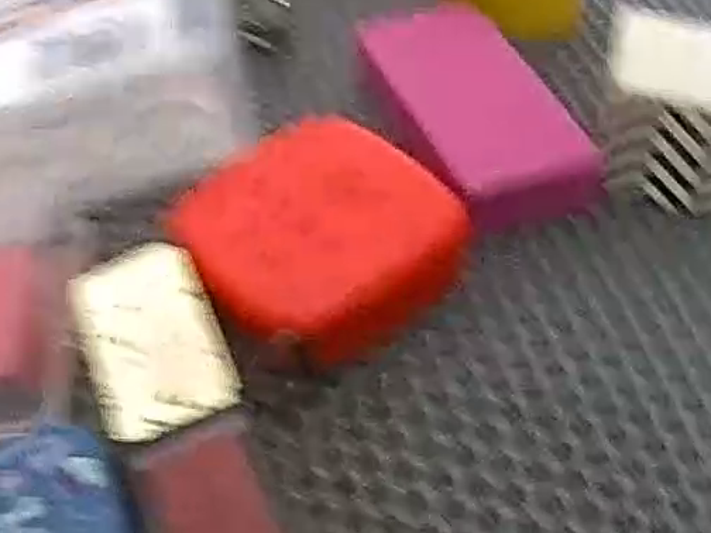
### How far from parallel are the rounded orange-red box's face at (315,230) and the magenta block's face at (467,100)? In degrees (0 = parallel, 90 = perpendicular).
2 deg

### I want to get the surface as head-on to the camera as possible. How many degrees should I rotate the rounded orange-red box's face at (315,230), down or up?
turn it down by 39 deg

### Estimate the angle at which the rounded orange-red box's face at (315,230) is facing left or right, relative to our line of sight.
left by 7 deg

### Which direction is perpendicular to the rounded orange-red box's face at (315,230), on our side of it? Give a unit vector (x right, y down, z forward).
[-0.06, -0.60, -0.80]

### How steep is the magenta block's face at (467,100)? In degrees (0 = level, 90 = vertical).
2 deg

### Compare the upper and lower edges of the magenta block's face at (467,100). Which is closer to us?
the lower edge

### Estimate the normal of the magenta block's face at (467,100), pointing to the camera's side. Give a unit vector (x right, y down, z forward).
[-0.08, -0.63, -0.77]

